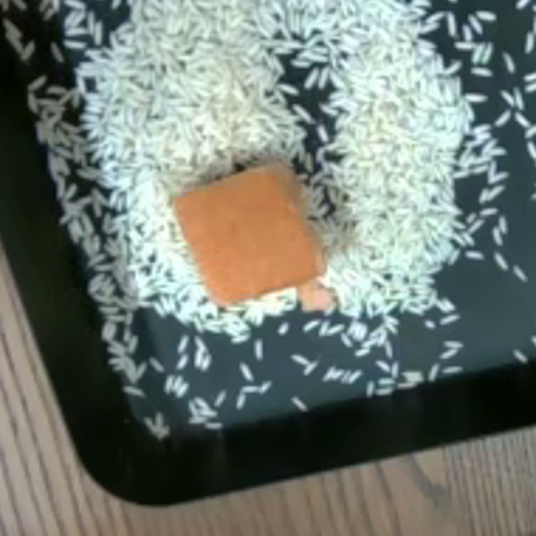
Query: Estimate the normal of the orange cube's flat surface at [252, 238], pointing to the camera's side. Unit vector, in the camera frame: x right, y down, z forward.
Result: [-0.08, 0.05, -1.00]
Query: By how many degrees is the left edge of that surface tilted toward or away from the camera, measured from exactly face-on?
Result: 5 degrees away
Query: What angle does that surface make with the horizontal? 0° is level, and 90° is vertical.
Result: 5 degrees
